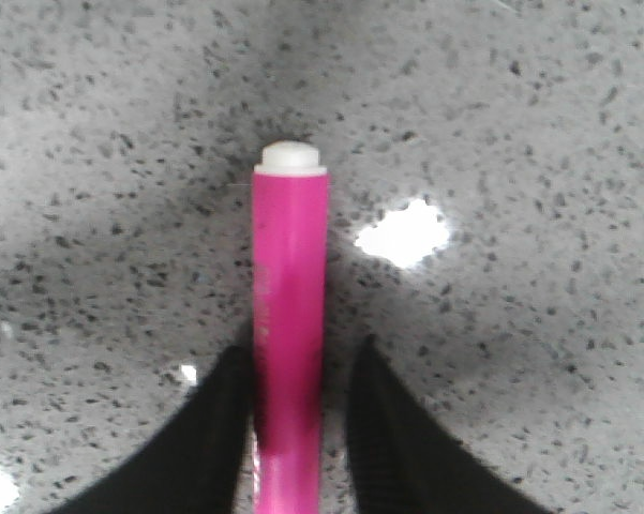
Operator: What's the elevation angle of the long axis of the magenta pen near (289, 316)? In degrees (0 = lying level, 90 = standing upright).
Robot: 2°
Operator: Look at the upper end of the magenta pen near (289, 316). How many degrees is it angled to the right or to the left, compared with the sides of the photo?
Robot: 1° to the right
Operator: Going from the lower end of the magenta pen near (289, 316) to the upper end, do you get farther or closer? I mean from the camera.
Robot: closer
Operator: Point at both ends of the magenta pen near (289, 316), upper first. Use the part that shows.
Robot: (290, 142) and (286, 513)
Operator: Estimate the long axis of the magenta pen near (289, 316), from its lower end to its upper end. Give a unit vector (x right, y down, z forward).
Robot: [0.02, -0.97, -0.25]
